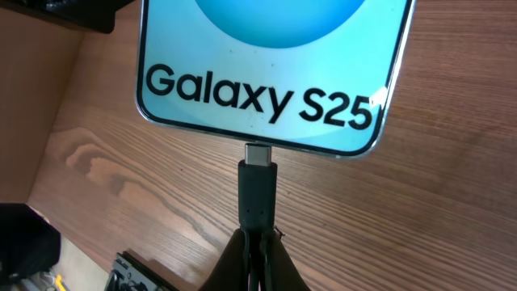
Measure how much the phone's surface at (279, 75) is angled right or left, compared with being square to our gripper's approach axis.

5 degrees left.

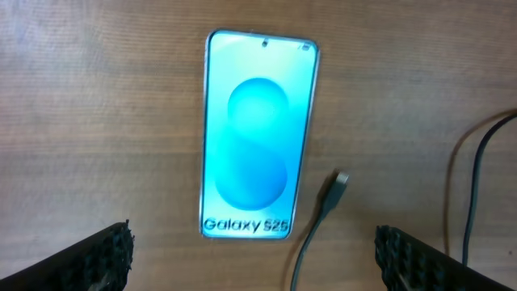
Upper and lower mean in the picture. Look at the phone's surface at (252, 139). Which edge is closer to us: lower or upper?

The upper edge.

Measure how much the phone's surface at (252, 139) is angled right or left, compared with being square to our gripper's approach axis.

6 degrees right.

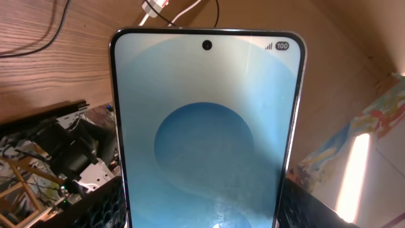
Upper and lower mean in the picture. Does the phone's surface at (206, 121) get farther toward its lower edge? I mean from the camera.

Yep.

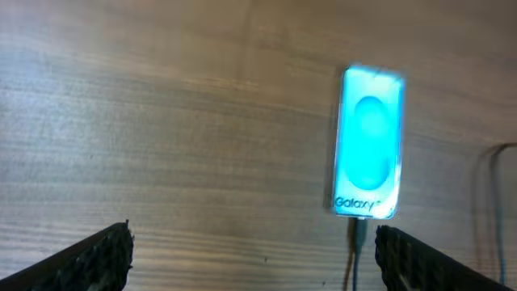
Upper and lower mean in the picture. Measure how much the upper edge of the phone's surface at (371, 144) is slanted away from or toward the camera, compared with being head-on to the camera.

5 degrees away from the camera.

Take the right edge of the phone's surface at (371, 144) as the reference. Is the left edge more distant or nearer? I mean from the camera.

Nearer.

